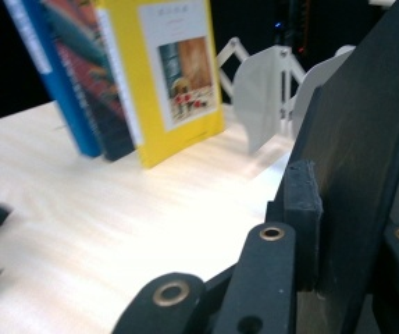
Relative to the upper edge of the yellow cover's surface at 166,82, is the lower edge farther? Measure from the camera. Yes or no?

Yes

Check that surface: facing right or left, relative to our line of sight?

Right

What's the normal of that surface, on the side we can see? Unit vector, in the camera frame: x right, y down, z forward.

[0.65, 0.35, -0.67]

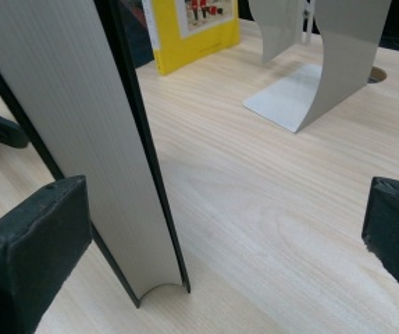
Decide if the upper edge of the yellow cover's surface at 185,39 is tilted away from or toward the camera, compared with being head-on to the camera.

Toward

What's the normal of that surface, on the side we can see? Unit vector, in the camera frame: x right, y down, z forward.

[0.58, 0.50, -0.64]

